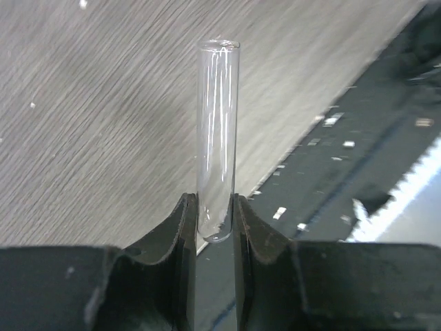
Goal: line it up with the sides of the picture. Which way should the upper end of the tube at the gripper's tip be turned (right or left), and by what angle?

Turn it left by 1°

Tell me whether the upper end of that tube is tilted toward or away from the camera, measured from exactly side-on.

Toward the camera

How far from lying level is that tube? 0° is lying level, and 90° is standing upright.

4°

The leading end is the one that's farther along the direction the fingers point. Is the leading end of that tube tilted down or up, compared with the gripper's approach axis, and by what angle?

Up by 54°

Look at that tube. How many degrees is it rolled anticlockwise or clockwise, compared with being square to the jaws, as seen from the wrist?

Clockwise by 1°

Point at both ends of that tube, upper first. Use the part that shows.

(219, 40) and (215, 243)

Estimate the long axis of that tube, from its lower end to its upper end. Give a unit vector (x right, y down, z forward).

(0.02, -0.97, -0.24)

